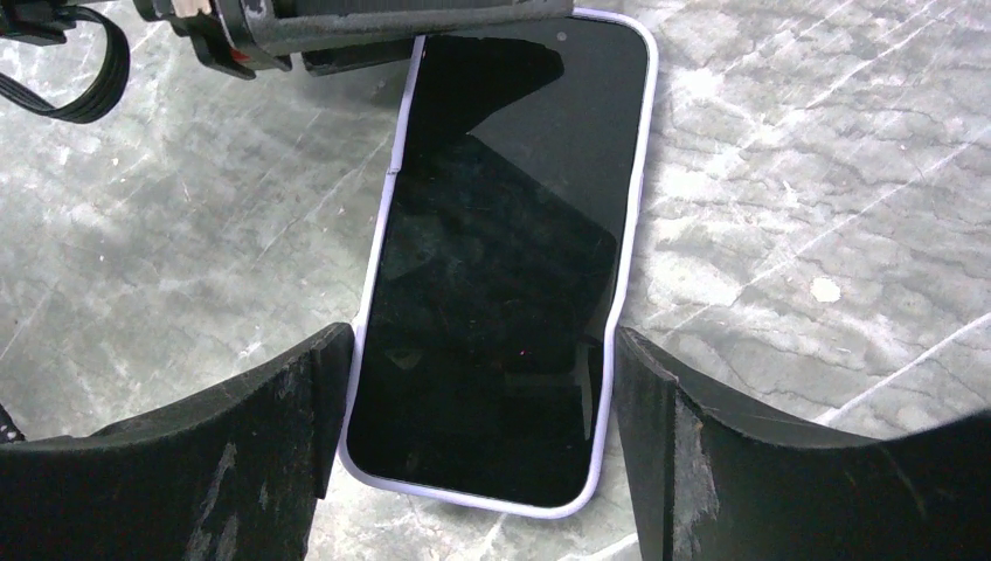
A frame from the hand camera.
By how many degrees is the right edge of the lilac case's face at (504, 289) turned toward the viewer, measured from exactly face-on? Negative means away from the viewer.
8
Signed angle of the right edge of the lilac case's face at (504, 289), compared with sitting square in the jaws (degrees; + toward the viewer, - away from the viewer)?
7
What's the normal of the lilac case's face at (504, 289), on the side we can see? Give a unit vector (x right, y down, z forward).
x=-0.15, y=-0.15, z=-0.98
